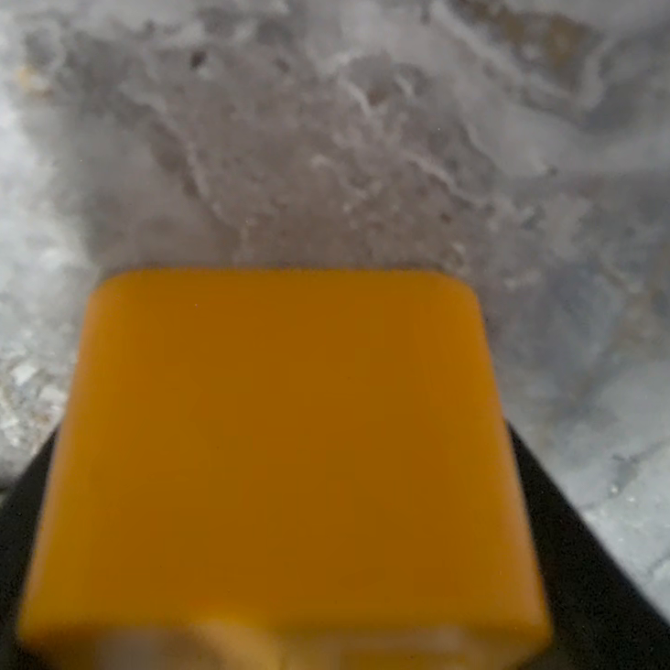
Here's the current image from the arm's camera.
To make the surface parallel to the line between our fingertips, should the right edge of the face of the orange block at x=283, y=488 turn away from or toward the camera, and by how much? turn it toward the camera by 2 degrees
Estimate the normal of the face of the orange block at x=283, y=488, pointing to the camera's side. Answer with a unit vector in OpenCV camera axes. [0.10, -0.22, -0.97]
